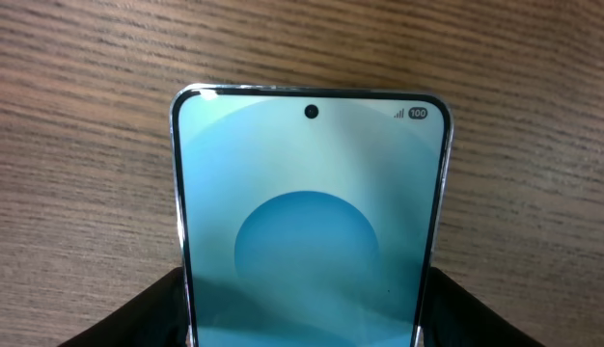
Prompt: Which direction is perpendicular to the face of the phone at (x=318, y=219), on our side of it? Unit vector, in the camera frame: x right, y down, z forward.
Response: [0.02, 0.24, -0.97]

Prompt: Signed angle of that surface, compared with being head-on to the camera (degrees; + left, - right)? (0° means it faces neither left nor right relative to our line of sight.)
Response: -4

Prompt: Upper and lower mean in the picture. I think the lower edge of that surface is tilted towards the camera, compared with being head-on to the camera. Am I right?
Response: no

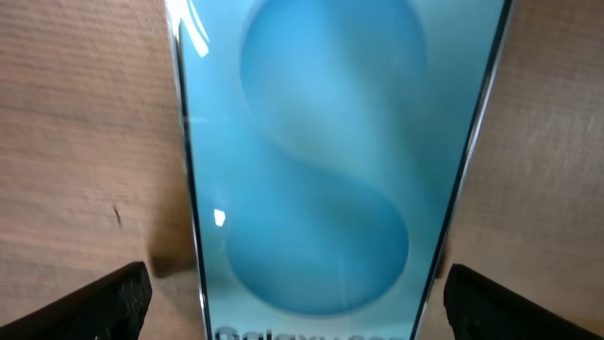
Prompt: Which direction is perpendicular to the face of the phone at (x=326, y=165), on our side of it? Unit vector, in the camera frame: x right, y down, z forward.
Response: [0.00, 0.38, -0.93]

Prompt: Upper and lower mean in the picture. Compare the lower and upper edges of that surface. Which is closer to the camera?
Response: upper

